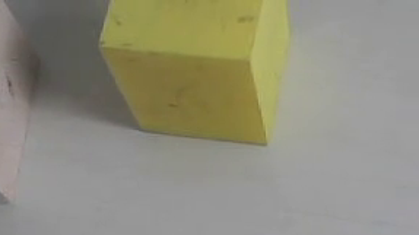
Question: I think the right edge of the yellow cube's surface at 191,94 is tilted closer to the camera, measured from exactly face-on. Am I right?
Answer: yes

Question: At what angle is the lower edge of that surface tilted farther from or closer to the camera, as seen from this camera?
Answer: farther from the camera by 57°

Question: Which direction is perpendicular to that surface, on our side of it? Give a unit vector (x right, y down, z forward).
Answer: (-0.21, 0.83, -0.51)

